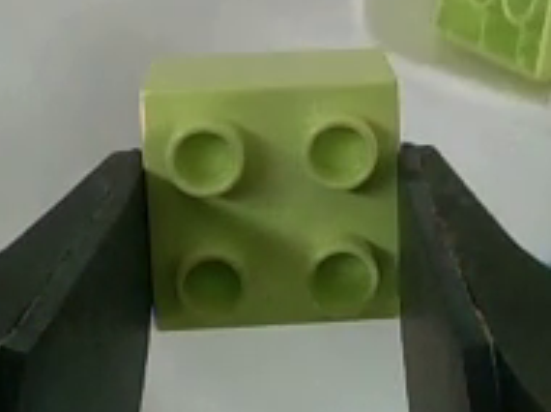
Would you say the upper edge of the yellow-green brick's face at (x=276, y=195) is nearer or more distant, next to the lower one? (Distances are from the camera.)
nearer
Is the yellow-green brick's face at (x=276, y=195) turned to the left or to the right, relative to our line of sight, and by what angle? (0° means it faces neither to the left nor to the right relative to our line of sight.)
5 deg right
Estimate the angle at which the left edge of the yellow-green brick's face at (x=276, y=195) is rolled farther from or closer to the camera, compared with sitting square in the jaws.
7 deg closer
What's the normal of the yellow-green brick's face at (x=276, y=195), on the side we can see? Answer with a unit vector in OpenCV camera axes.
x=0.08, y=0.31, z=-0.95
